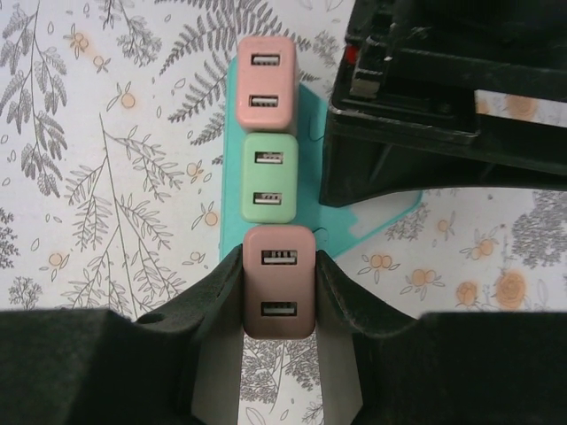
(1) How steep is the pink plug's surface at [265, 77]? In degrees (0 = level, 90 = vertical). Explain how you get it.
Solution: Normal (right, down, forward): [-0.09, 0.02, -1.00]
Up: [0.18, 0.07, -0.98]
Result: 16 deg
